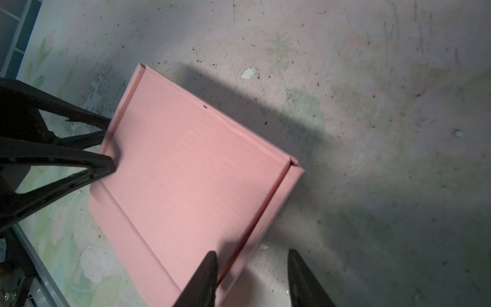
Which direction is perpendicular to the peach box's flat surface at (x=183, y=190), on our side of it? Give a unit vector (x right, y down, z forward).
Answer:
x=-0.41, y=-0.16, z=-0.90
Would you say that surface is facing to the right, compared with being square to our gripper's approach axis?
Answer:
no
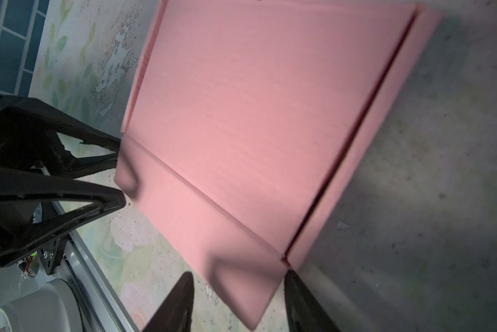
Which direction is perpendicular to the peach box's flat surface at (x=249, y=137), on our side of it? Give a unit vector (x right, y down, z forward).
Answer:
x=-0.44, y=-0.07, z=-0.90
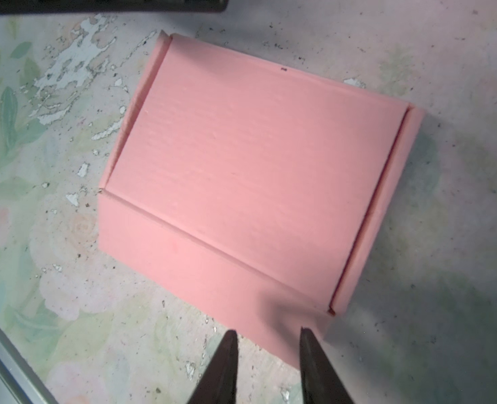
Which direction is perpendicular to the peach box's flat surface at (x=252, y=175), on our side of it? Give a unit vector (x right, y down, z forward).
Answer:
x=-0.25, y=-0.17, z=-0.95
